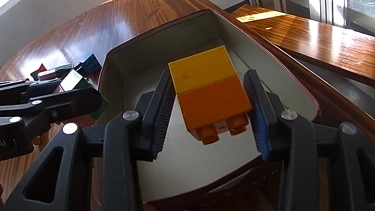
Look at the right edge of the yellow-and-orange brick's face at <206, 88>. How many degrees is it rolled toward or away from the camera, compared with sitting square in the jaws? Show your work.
Normal (right, down, forward): x=-0.20, y=-0.31, z=-0.93
Line between the fingertips: x=0.99, y=0.02, z=-0.10
Result: 6 degrees toward
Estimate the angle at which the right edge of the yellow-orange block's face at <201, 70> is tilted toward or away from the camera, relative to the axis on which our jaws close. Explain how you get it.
Normal (right, down, forward): x=-0.20, y=-0.32, z=-0.92
Line between the fingertips: x=0.99, y=0.02, z=-0.10
Result: 7 degrees toward
